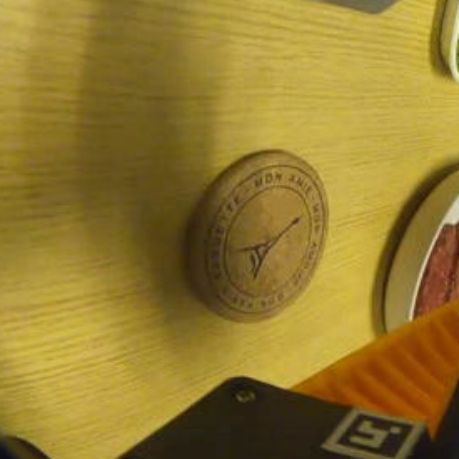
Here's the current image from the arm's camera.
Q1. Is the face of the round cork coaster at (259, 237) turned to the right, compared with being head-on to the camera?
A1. Yes

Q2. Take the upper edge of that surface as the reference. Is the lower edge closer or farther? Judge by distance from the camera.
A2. Farther

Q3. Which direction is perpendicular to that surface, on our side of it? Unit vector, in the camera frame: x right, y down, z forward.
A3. x=0.67, y=0.21, z=-0.71

